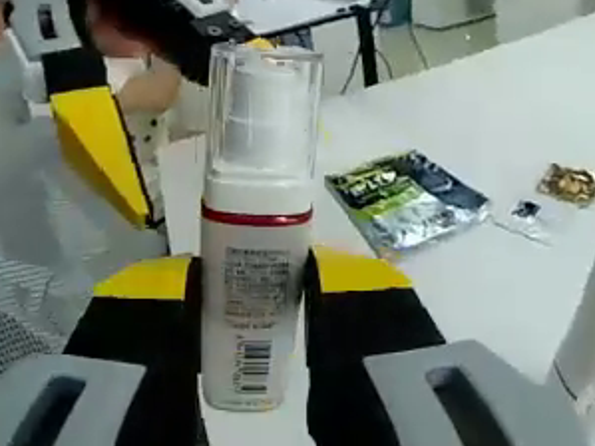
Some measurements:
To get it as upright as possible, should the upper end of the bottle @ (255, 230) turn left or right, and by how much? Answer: Turn it left by 17 degrees
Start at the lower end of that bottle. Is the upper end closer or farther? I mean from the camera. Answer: Closer
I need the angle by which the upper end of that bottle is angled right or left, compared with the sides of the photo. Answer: Right by 4 degrees
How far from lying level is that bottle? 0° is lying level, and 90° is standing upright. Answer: 71 degrees
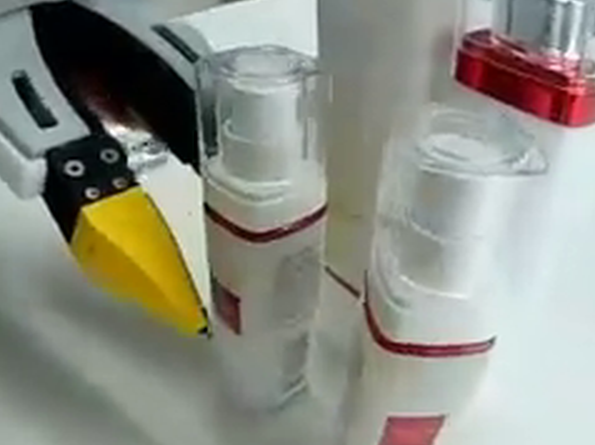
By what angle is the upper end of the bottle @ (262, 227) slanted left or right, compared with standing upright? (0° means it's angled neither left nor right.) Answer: Right by 1 degree
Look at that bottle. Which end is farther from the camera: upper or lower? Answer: Lower
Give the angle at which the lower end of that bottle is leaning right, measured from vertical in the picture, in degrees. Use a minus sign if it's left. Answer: 0
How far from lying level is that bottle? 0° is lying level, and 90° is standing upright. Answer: 86 degrees
